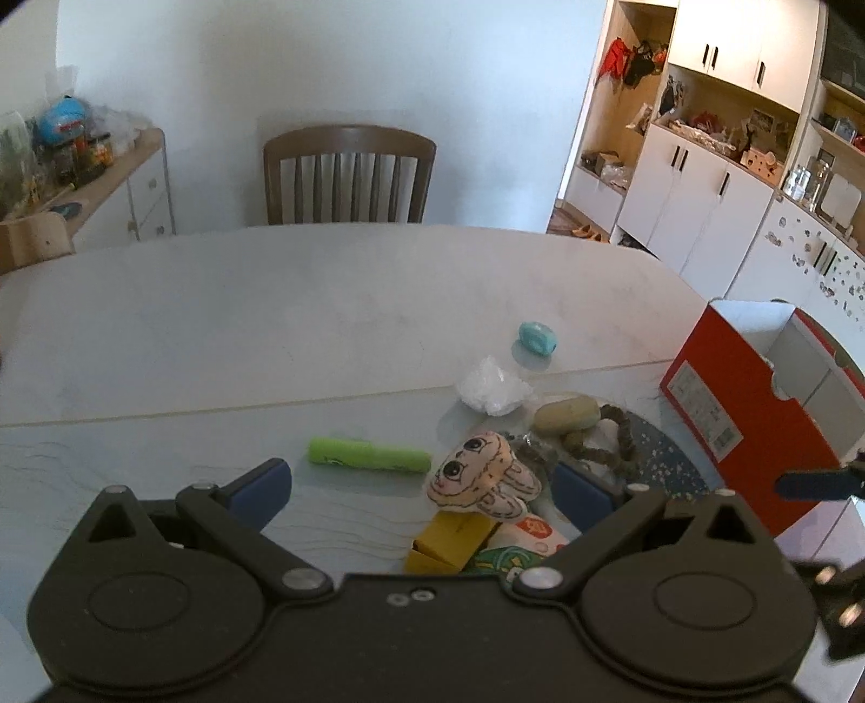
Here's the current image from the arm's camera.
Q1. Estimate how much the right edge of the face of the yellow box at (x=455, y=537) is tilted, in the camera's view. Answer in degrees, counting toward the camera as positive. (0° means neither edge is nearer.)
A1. 1

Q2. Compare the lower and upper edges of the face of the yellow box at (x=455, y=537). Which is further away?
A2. the upper edge

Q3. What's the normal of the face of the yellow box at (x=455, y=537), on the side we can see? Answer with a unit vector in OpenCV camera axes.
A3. [-0.07, -0.73, -0.68]

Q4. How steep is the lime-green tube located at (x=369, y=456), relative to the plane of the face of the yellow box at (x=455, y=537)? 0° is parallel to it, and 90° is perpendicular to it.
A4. 14 deg

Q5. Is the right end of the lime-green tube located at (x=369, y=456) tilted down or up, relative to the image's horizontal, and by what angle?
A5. down by 6 deg

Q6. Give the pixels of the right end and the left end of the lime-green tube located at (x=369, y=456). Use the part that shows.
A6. (x=431, y=462) and (x=308, y=448)

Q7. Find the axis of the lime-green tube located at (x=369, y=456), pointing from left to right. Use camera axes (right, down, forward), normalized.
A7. [0.98, 0.12, 0.12]

